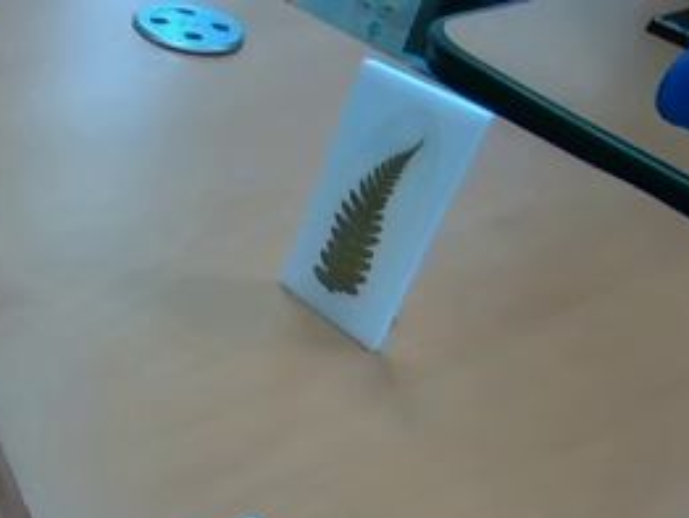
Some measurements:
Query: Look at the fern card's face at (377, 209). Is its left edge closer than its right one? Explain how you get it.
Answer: Normal (right, down, forward): x=-0.44, y=0.02, z=-0.90
Result: no
